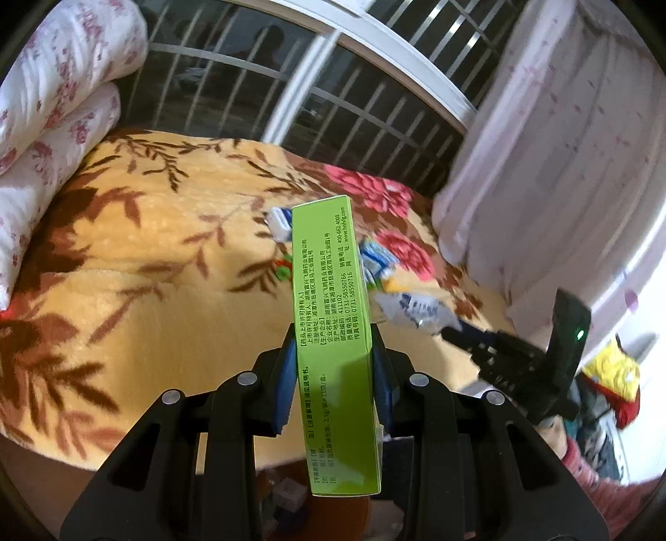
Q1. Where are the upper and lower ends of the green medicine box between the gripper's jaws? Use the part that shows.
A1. column 317, row 198 and column 351, row 497

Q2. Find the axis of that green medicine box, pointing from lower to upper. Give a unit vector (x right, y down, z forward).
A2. [-0.11, -0.93, 0.36]

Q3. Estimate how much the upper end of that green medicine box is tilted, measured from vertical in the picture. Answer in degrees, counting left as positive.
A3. 6

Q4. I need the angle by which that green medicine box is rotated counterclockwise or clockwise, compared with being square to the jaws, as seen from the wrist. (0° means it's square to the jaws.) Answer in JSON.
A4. {"direction": "counterclockwise", "degrees": 8}

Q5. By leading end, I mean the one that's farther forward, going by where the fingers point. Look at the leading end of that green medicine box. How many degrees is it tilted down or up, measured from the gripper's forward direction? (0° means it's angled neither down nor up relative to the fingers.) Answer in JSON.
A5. {"direction": "up", "degrees": 53}

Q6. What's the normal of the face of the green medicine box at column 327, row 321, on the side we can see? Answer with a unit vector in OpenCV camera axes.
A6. [-0.23, -0.32, -0.92]

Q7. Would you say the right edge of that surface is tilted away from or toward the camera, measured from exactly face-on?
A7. toward

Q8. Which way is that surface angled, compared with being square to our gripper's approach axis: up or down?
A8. up

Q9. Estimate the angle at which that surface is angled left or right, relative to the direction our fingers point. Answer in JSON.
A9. {"direction": "left", "degrees": 16}

